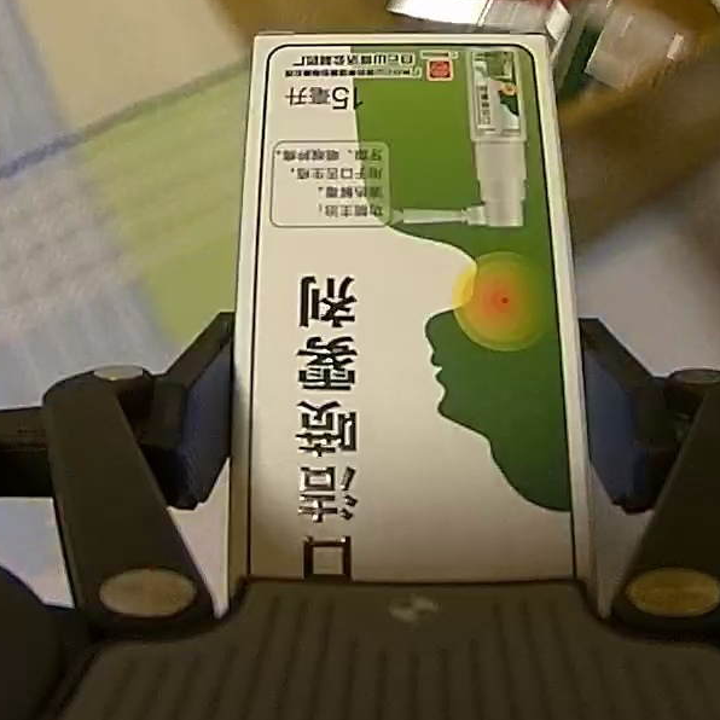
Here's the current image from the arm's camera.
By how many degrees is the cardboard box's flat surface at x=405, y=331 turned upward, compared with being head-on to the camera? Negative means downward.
16
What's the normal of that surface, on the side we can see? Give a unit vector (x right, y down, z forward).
x=-0.03, y=-0.24, z=-0.97
